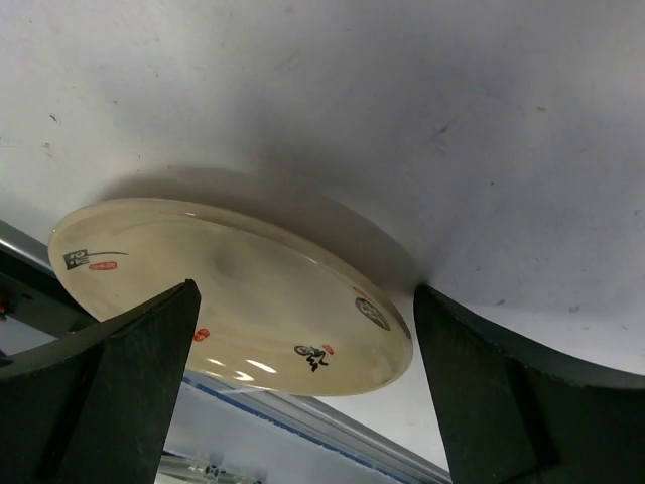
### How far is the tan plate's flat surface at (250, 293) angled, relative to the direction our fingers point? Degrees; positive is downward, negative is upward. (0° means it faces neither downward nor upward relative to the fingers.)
2

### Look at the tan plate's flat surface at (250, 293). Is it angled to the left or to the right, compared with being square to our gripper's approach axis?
To the left

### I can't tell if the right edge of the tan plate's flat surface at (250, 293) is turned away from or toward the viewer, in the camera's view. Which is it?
Toward the viewer

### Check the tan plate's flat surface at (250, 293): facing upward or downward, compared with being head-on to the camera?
Downward

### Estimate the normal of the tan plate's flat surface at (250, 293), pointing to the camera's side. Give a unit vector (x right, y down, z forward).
(-0.21, 0.77, -0.60)

